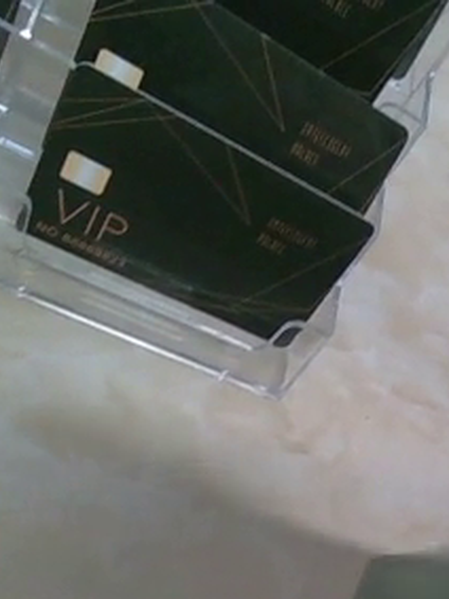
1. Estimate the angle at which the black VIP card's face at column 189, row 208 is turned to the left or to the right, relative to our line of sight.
7° to the left.
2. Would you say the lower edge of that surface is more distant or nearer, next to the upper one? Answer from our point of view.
More distant.
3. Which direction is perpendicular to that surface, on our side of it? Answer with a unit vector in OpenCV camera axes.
x=-0.07, y=0.63, z=-0.78
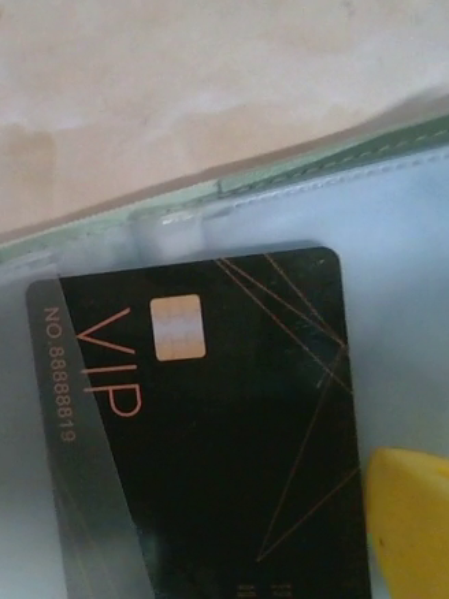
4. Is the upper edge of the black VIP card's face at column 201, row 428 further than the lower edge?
Nope.
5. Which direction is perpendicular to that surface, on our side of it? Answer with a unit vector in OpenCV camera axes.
x=0.08, y=0.14, z=-0.99
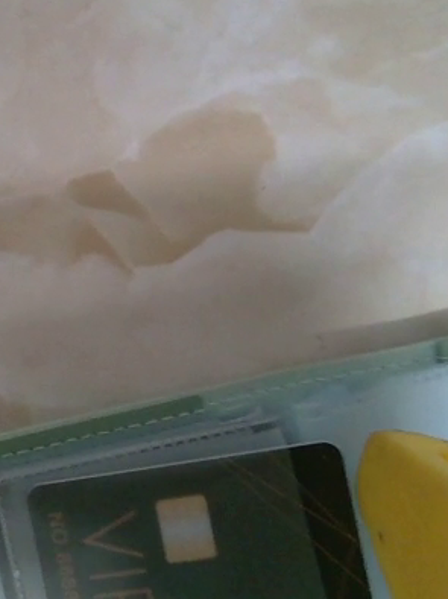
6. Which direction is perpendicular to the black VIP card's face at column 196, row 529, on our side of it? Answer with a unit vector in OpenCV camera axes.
x=0.19, y=0.06, z=-0.98
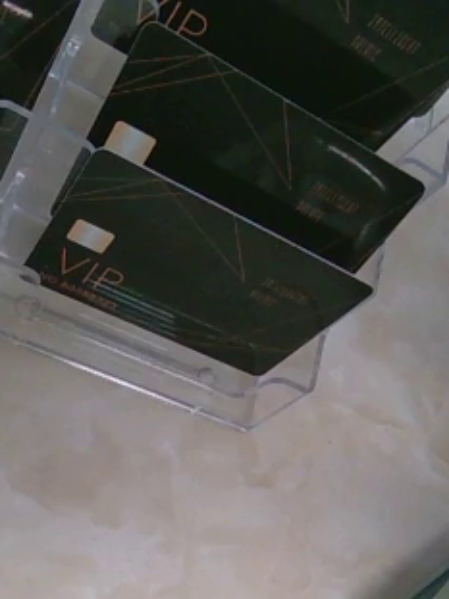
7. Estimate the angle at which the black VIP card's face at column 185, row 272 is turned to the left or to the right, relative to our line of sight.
7° to the left.
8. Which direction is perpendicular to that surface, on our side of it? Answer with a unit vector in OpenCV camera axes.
x=-0.05, y=0.77, z=-0.64
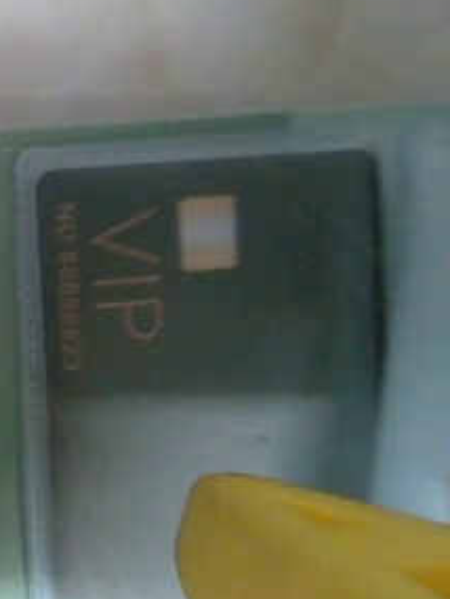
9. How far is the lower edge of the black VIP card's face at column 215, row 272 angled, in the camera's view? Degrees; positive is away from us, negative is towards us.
5
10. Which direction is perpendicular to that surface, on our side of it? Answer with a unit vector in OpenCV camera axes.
x=0.52, y=0.11, z=-0.85
